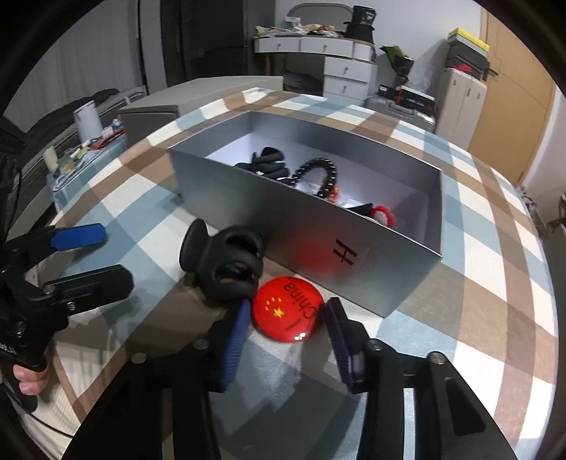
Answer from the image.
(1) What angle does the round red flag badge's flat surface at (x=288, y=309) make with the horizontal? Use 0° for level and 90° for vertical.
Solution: 3°.
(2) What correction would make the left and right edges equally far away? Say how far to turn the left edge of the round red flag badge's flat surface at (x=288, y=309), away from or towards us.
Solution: Turn it away from us by 5°.
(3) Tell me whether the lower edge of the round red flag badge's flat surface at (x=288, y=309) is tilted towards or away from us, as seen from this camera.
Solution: Towards us.
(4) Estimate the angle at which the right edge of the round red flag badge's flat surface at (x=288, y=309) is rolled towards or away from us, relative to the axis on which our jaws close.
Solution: Away from us by 4°.
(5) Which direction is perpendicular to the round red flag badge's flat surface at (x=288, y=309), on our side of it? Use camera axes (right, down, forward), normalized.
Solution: (0.06, -0.66, -0.75)
